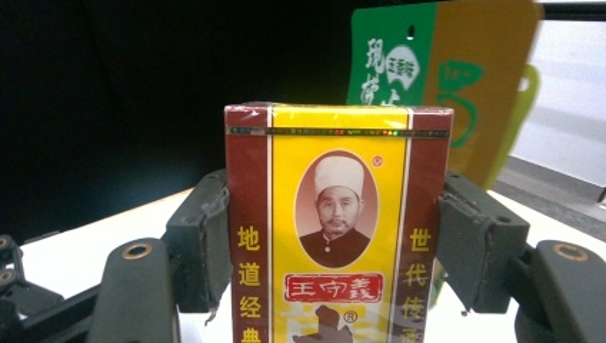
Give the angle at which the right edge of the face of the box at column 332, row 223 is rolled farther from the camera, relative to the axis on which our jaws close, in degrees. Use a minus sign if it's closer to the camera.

-1

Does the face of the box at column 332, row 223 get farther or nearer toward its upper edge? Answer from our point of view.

Nearer.

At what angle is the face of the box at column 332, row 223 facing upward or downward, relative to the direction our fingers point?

Upward by 6°.

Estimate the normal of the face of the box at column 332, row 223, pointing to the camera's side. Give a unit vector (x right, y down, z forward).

[0.00, 0.21, -0.98]

